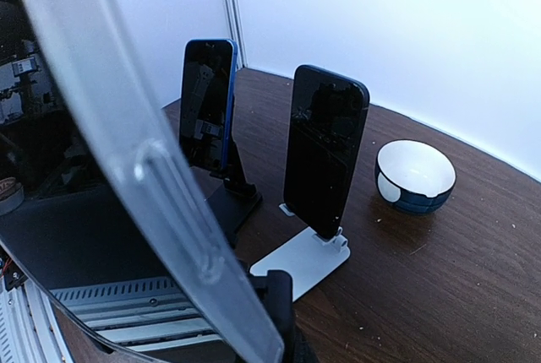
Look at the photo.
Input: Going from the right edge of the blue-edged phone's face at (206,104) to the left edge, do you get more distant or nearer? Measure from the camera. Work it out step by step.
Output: Normal (right, down, forward): (-0.51, 0.29, -0.81)
Result: more distant
